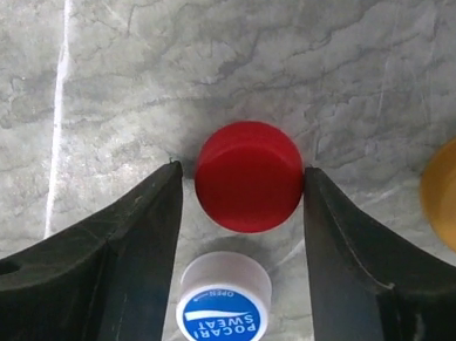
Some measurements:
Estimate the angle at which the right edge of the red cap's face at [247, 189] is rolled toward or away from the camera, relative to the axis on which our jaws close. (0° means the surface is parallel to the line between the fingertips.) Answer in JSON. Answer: {"direction": "toward", "degrees": 1}
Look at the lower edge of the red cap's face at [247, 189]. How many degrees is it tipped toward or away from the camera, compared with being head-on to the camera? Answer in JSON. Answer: {"direction": "away", "degrees": 26}
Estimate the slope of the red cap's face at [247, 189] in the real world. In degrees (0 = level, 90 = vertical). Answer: 4 degrees.
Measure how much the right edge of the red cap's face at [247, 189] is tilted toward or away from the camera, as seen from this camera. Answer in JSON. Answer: {"direction": "toward", "degrees": 3}
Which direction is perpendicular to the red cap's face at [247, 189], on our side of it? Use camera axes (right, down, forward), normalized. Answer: (-0.08, 0.41, -0.91)
